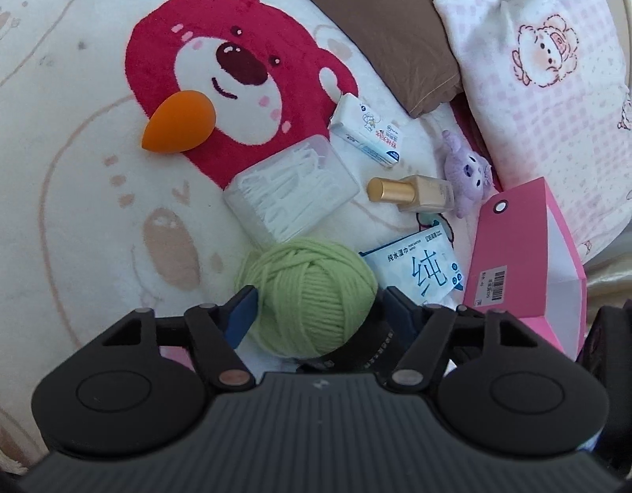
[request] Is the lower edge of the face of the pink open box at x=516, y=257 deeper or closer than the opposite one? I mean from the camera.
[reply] Closer.
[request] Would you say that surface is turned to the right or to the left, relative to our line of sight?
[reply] Left.
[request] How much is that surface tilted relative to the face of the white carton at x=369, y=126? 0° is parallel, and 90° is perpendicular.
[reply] 88 deg.
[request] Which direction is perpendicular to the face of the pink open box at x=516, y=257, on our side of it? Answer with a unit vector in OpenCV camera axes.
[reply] [-0.75, -0.58, -0.31]
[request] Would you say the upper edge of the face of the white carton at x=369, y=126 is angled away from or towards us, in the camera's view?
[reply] Away.
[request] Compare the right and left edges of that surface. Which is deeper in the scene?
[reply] Right.
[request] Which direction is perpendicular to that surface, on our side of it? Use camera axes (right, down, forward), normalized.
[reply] [0.49, -0.09, -0.87]
